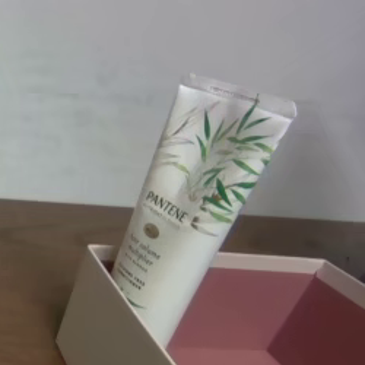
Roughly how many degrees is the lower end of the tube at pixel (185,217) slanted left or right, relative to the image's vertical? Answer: Left by 23 deg.
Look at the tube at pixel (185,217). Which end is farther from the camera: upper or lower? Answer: Lower.
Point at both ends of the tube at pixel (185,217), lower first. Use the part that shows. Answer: (136,335) and (241,82)
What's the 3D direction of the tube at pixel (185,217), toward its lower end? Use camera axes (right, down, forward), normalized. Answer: x=-0.30, y=0.93, z=0.22
